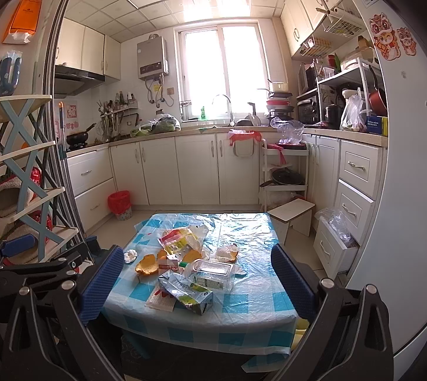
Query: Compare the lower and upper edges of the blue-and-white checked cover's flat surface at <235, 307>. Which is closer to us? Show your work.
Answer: Normal (right, down, forward): x=-0.06, y=-0.95, z=-0.31
Result: the lower edge
